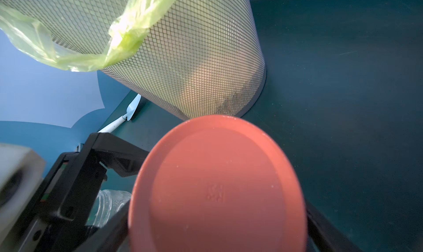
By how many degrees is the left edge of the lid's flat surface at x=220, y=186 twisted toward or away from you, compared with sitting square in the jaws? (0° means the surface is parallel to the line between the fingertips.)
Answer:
4° away from me
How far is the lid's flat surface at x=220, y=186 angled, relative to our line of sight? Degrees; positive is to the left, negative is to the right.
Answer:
1
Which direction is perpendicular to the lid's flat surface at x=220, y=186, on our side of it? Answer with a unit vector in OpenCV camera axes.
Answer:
x=-0.07, y=-0.36, z=-0.93
